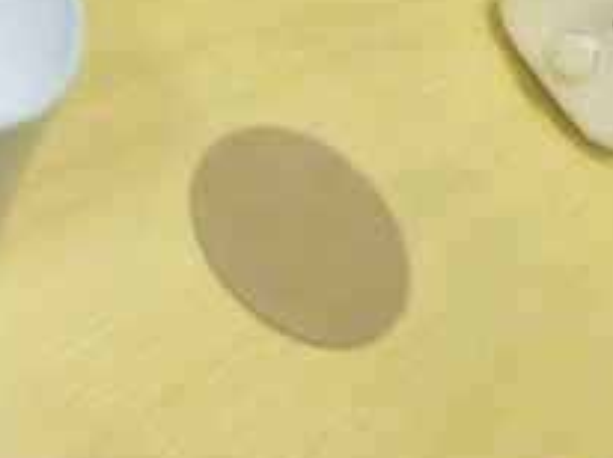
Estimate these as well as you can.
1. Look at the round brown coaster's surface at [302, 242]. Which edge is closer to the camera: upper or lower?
lower
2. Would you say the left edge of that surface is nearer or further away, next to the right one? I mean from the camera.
nearer
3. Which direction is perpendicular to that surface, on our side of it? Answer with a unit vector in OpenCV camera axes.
x=0.53, y=-0.47, z=-0.70
